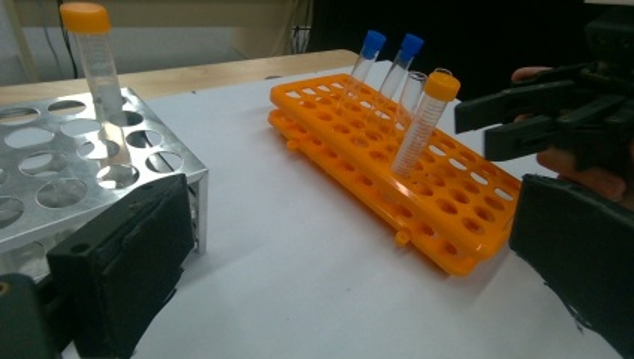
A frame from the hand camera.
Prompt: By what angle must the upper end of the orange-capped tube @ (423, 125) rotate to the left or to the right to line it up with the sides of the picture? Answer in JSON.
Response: {"turn": "left", "degrees": 26}

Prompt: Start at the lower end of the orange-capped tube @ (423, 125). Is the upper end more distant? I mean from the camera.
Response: No.

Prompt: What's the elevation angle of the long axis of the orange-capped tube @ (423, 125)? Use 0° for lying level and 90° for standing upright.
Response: 84 degrees.

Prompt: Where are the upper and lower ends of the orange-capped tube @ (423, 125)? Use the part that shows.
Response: (449, 71) and (398, 175)

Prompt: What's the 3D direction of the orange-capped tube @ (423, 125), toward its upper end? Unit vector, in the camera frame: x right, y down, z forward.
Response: (0.17, -0.69, -0.71)

